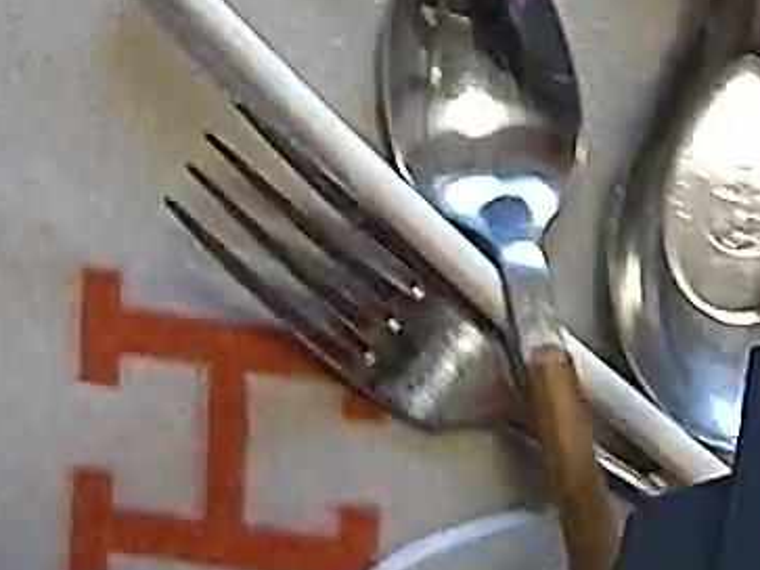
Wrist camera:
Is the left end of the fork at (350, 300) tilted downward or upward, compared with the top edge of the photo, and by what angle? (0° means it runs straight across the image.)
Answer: 39° up.
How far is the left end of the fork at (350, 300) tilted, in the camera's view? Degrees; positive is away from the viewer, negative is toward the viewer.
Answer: 5
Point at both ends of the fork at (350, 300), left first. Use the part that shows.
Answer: (187, 160) and (519, 432)
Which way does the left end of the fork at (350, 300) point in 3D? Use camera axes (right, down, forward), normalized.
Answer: x=-0.78, y=-0.62, z=0.08
